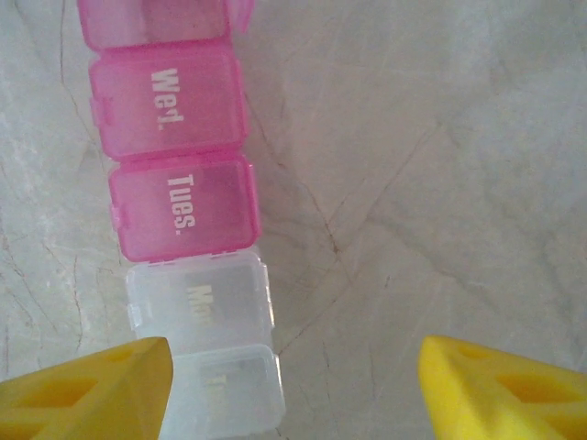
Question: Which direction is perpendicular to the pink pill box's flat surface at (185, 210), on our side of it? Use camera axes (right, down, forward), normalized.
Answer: [0.09, 0.11, -0.99]

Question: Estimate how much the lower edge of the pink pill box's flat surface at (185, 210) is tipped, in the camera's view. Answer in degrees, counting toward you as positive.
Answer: -5

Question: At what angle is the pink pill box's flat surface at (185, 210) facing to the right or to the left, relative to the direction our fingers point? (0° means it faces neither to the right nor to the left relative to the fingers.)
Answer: To the right by 5 deg

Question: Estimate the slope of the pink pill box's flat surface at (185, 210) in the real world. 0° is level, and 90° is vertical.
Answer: 2 deg

